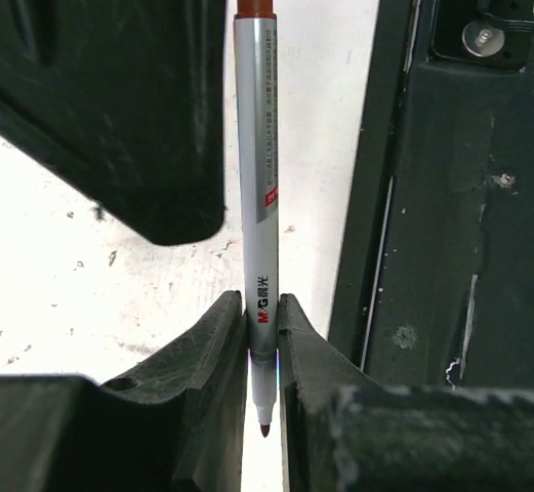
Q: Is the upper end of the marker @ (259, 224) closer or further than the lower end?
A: closer
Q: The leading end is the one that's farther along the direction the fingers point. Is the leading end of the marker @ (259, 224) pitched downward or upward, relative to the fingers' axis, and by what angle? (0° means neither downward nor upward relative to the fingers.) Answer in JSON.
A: {"direction": "up", "degrees": 60}
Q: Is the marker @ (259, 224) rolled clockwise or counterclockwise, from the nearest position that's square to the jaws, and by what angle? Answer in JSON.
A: {"direction": "CCW", "degrees": 1}
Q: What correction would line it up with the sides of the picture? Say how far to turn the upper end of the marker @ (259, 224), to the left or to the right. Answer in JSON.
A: {"turn": "right", "degrees": 1}
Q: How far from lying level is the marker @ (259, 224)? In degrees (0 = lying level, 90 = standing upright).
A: 29 degrees
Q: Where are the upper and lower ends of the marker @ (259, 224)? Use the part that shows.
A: (255, 0) and (264, 436)
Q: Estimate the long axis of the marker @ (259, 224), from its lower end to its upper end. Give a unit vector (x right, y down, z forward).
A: (-0.01, -0.94, -0.34)
